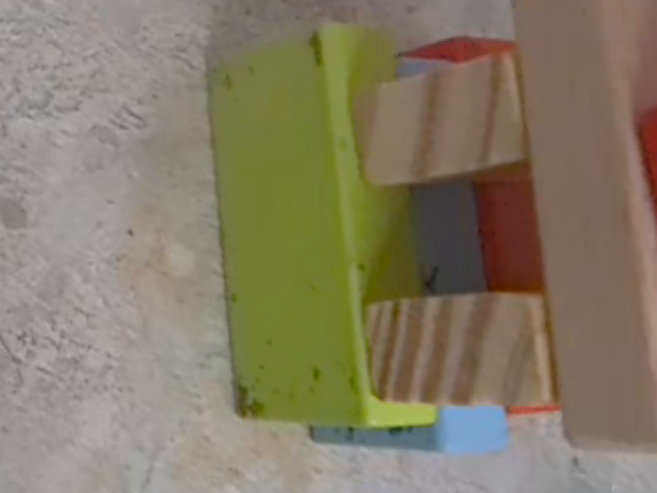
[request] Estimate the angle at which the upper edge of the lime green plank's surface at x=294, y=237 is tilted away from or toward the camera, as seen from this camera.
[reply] 0 degrees
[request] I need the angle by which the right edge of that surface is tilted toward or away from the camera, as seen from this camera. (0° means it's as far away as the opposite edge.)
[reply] 46 degrees toward the camera
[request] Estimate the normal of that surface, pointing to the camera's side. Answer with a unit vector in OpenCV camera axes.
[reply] x=-0.71, y=0.01, z=-0.71
